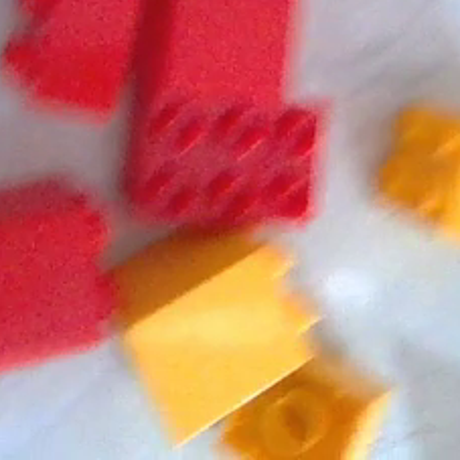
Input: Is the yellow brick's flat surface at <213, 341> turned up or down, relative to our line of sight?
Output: down
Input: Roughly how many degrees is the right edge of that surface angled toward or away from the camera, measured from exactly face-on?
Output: 21 degrees away
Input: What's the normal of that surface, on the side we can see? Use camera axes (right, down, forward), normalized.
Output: [0.36, 0.29, -0.89]
